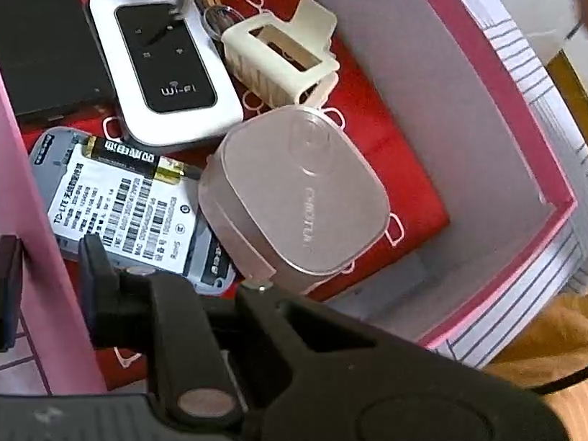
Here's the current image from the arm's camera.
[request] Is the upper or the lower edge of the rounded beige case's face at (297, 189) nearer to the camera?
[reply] Lower
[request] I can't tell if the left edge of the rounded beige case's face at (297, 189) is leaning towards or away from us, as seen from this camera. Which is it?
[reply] Towards
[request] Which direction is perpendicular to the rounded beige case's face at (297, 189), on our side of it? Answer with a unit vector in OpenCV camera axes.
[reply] [0.39, -0.41, -0.83]
